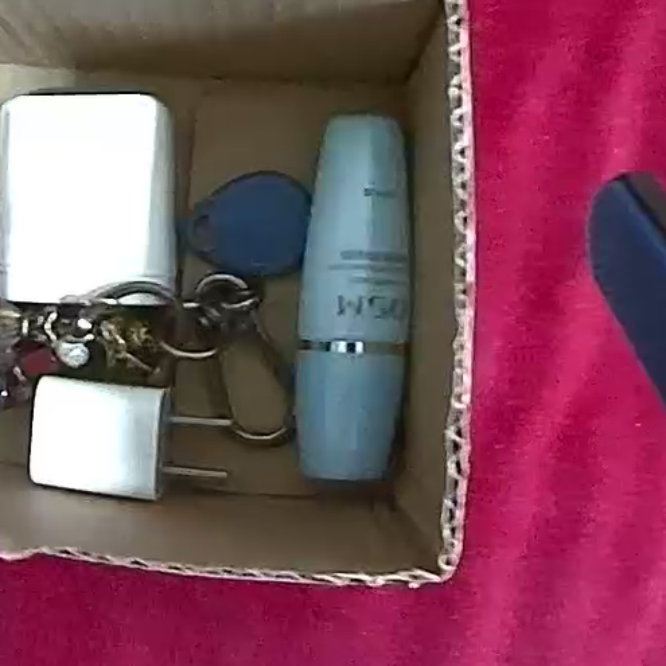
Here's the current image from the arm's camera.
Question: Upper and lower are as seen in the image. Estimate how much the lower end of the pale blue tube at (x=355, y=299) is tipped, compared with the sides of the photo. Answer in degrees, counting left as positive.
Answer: 2

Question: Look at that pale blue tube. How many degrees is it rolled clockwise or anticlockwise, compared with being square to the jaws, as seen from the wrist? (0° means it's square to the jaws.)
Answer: 4 degrees clockwise

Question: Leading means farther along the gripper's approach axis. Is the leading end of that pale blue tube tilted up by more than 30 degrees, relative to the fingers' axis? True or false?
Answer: True

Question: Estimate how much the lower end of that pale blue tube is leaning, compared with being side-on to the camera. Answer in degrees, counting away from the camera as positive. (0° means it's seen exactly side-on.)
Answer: -3

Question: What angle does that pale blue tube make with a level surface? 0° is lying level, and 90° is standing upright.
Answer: 2 degrees

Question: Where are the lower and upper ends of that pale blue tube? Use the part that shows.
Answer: (x=345, y=484) and (x=360, y=113)

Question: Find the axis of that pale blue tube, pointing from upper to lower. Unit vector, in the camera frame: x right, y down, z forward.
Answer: (-0.04, 1.00, 0.00)

